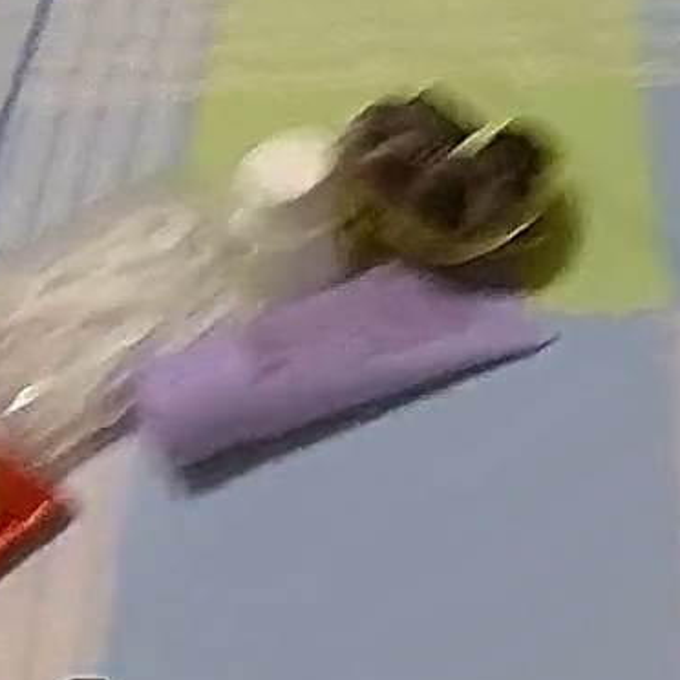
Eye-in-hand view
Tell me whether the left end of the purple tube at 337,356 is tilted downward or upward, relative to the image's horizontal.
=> downward
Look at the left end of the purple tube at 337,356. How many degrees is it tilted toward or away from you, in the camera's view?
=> 18 degrees toward me
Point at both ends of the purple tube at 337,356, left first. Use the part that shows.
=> 136,417 and 540,295
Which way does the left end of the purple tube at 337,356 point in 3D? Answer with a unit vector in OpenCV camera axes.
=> x=-0.91, y=0.27, z=-0.31
